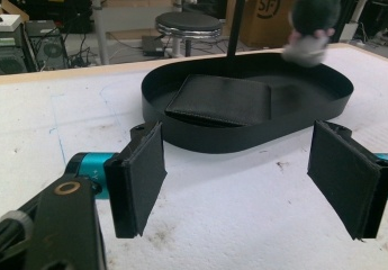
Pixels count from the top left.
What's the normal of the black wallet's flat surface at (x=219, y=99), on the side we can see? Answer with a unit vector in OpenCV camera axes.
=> (0.03, -0.76, -0.65)
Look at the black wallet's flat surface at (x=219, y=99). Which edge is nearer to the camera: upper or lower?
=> lower
